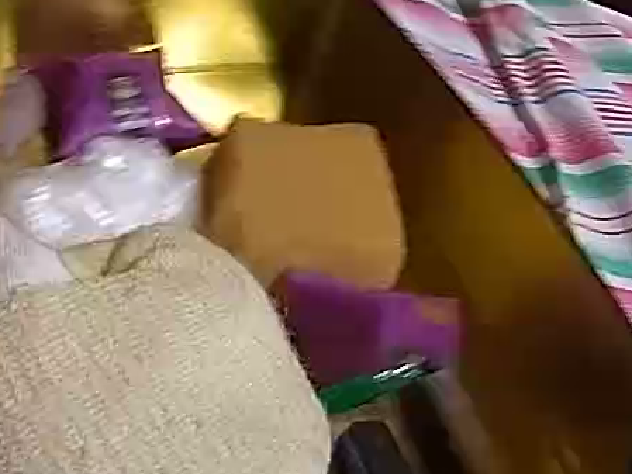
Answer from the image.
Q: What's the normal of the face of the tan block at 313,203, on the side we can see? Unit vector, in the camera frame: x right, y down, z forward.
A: (0.35, -0.66, -0.67)
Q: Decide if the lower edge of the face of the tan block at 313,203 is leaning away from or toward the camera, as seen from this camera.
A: toward
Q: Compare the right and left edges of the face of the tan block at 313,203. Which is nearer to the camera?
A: left
